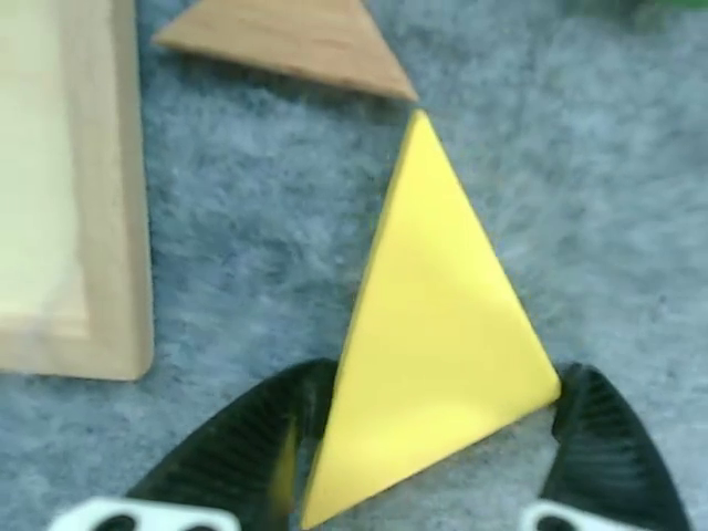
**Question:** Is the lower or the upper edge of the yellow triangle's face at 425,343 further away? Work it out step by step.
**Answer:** Normal (right, down, forward): (0.04, 0.29, -0.96)
Result: Lower.

